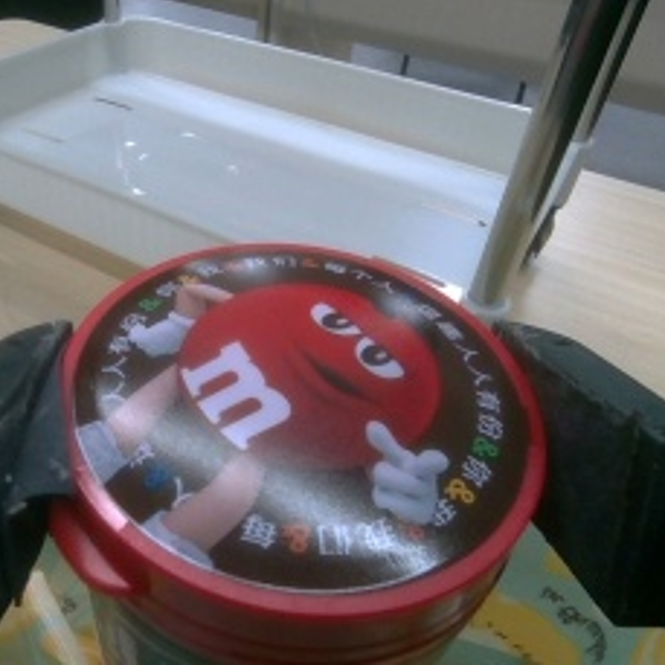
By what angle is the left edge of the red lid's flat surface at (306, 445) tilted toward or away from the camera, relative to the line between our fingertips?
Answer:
Toward by 3 degrees.
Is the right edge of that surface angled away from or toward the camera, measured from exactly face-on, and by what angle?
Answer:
Away by 11 degrees.
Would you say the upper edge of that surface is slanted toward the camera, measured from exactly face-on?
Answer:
No.
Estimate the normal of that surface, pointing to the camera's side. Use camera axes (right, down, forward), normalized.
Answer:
x=0.17, y=-0.72, z=-0.67
